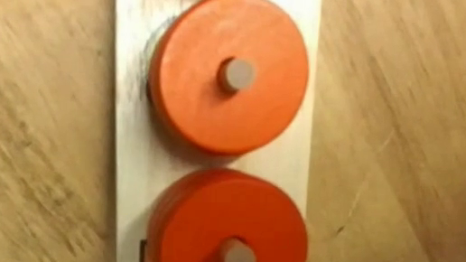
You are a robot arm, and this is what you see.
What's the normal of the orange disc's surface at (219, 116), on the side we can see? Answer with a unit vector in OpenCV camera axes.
x=0.20, y=-0.01, z=-0.98

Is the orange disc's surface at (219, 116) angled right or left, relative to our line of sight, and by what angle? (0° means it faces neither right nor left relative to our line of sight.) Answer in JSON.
{"direction": "right", "degrees": 10}

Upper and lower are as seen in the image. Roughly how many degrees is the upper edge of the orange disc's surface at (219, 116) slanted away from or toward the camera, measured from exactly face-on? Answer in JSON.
{"direction": "away", "degrees": 2}

